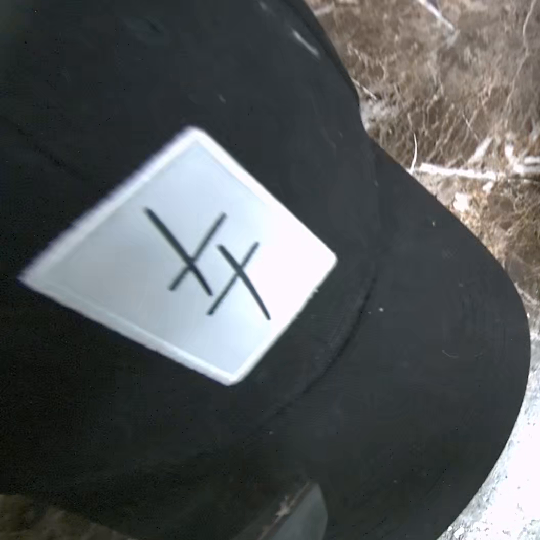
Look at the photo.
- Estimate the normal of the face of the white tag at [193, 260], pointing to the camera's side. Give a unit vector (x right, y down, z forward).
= [0.24, 0.16, -0.96]
